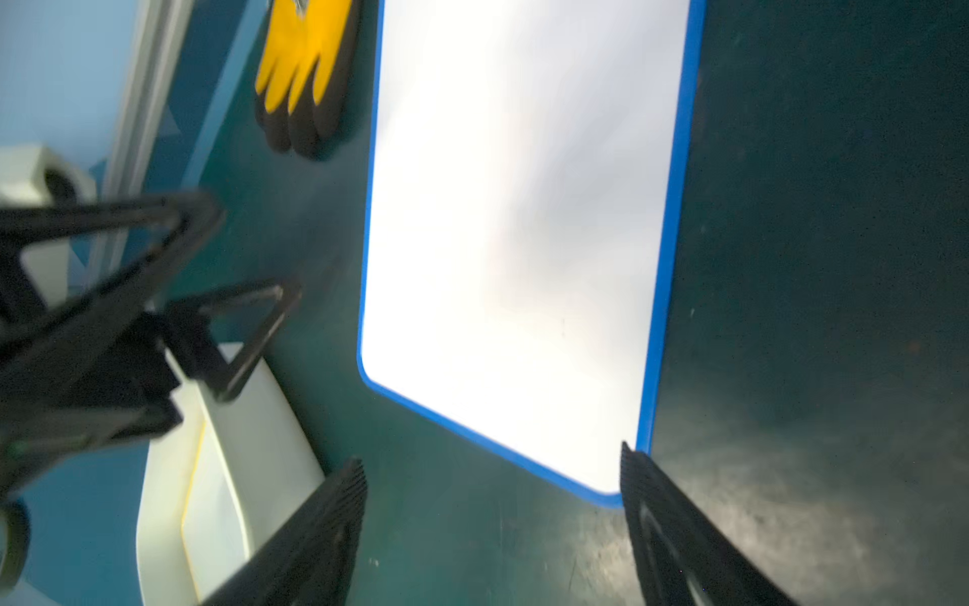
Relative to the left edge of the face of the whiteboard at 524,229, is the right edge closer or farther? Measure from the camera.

Closer.

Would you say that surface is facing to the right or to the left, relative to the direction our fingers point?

To the left.

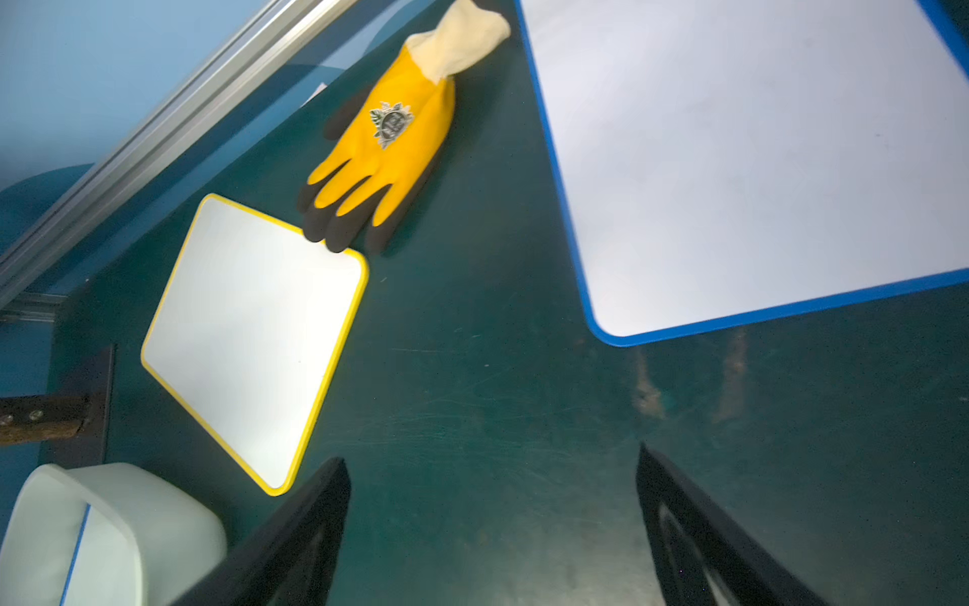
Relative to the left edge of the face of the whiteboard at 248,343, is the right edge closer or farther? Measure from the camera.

Closer.

